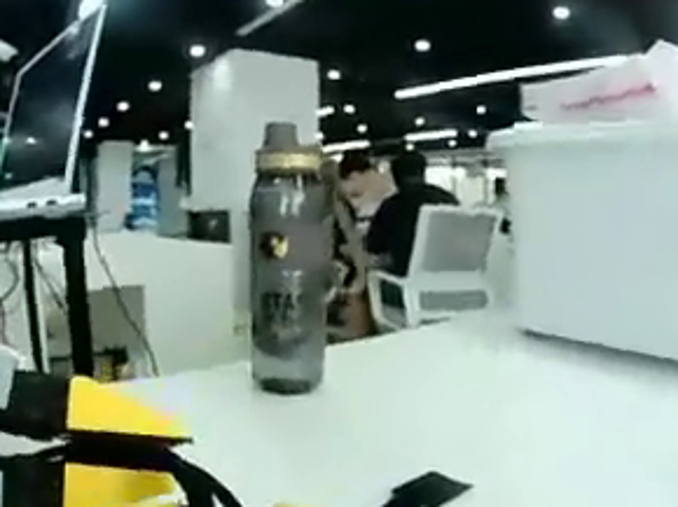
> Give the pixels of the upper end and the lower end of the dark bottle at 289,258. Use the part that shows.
290,122 and 287,393
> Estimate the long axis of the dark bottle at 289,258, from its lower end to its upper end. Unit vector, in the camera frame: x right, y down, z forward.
[0.01, -1.00, -0.01]
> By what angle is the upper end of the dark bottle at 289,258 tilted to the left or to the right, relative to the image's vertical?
to the right by 1°
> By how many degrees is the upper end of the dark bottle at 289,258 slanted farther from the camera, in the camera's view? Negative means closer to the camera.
-1
